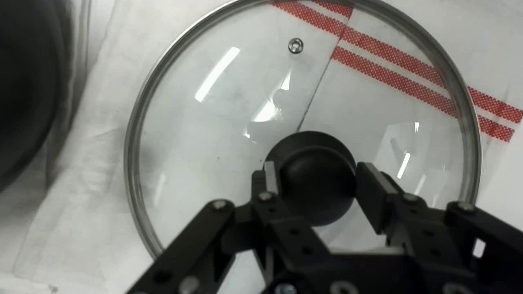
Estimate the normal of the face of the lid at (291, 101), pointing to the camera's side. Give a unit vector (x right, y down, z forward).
[0.00, 0.12, -0.99]
